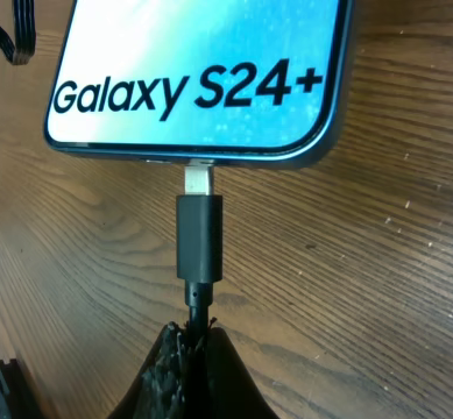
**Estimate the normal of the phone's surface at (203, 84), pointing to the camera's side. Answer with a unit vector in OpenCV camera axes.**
[-0.37, -0.19, -0.91]

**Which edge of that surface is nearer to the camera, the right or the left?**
The right edge.

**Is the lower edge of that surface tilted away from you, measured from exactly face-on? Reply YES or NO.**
NO

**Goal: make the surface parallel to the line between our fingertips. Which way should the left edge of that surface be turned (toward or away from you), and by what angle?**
Turn it toward me by 25°.

